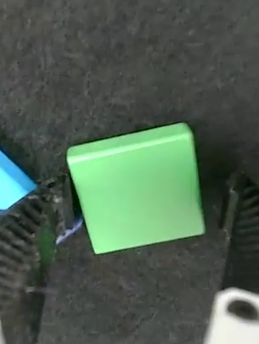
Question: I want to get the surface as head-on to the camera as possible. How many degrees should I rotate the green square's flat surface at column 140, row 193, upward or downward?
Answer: turn it 31 deg up

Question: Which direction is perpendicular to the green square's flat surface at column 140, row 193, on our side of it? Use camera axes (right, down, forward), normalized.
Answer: [0.10, 0.47, -0.88]

